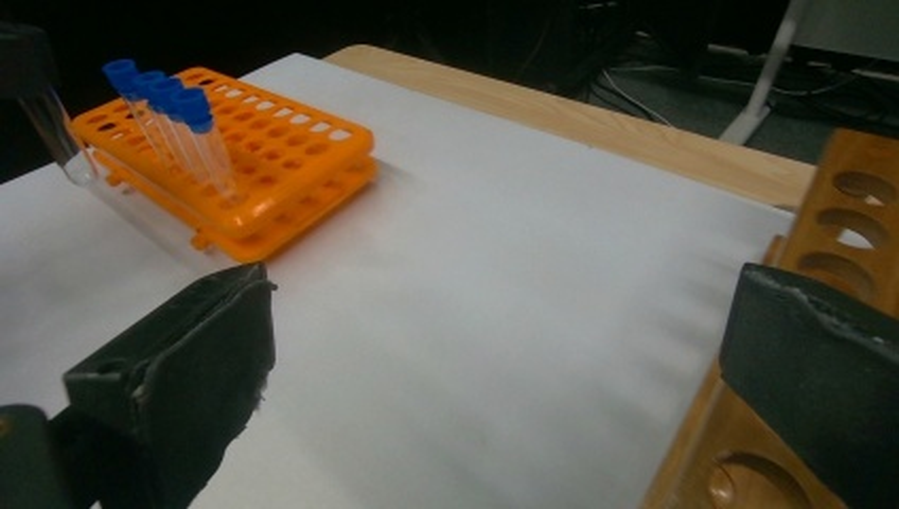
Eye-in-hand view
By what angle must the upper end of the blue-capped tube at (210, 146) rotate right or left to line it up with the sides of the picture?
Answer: turn it right by 22 degrees
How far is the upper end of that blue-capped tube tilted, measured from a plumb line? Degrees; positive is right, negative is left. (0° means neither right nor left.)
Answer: 4
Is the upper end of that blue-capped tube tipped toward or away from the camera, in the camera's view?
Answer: toward
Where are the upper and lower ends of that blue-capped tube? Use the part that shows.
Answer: (186, 88) and (232, 200)
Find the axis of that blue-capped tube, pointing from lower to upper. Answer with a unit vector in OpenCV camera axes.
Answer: (0.04, -0.67, -0.75)
